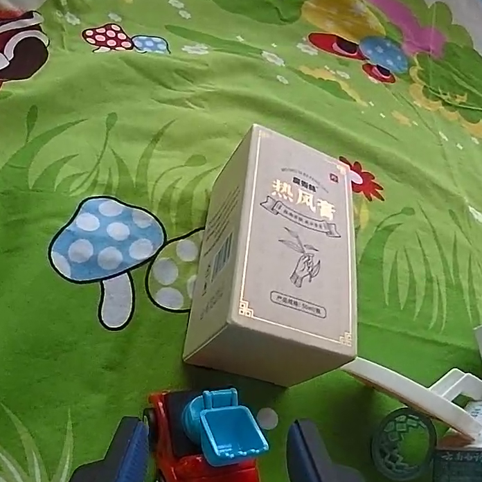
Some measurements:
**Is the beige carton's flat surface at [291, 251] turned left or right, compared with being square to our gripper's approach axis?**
Right

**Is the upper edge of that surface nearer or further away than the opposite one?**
Further away

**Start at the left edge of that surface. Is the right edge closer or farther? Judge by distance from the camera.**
Farther

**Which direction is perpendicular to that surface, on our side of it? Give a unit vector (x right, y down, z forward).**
(0.41, -0.48, -0.78)

